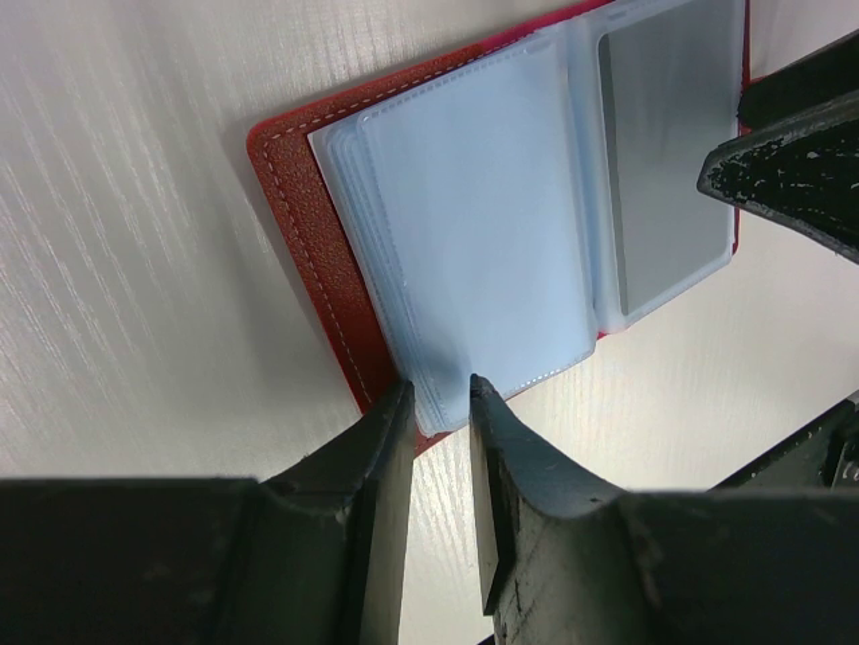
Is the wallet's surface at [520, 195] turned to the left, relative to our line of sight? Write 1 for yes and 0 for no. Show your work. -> Normal (right, down, forward): [0.44, 0.37, -0.82]
Result: 0
